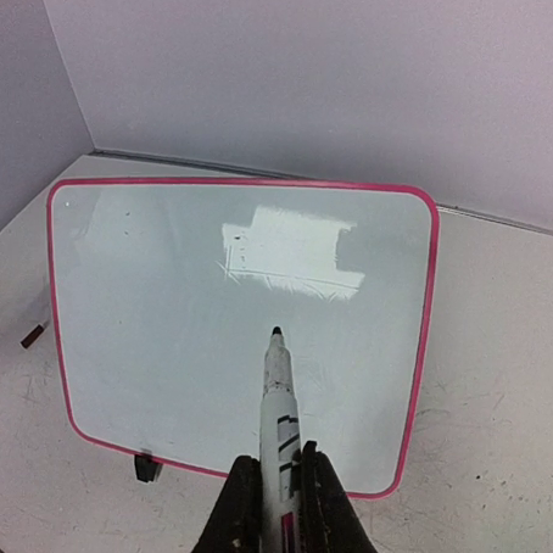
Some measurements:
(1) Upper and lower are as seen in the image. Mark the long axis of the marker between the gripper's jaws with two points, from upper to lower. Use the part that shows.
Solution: (280, 327) and (279, 552)
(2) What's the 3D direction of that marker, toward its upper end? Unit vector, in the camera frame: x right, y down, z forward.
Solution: [0.01, -0.47, 0.88]
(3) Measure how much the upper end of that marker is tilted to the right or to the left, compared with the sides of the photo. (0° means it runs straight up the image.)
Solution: 0°.
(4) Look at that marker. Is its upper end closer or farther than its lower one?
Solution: Farther.
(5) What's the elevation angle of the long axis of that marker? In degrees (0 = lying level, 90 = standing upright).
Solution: 20°.
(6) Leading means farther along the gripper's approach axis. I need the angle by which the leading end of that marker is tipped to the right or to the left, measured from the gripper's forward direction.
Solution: 0°.
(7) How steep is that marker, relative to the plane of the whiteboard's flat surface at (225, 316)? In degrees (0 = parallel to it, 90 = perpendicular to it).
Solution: 70°.
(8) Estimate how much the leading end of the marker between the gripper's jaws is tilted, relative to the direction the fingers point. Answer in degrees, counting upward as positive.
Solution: 0
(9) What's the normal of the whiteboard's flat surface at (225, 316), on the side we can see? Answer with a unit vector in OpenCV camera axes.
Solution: [-0.22, 0.20, -0.96]
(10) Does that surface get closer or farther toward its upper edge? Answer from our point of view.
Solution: Closer.
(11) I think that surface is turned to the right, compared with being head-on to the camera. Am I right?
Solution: No.
